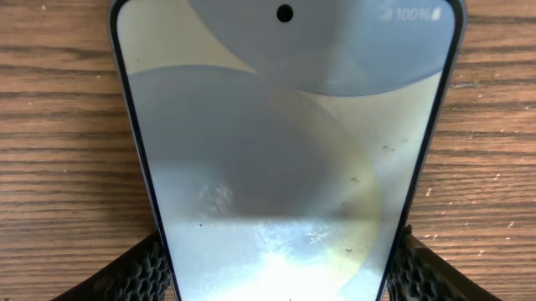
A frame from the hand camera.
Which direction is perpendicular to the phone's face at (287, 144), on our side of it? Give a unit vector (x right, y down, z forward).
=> [-0.02, 0.44, -0.90]
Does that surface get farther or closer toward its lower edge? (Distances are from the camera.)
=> farther
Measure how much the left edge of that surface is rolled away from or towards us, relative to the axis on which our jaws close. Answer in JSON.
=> {"direction": "away", "degrees": 1}
